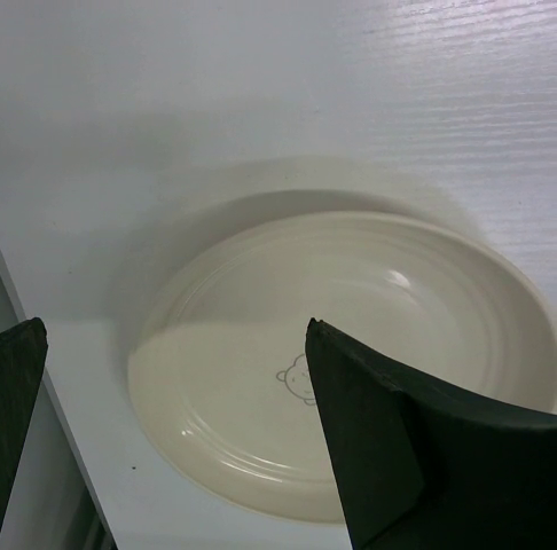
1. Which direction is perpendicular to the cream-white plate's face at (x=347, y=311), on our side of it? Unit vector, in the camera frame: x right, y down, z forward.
[0.03, 0.50, -0.87]
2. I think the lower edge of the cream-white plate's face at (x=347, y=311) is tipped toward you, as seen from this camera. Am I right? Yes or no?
No.
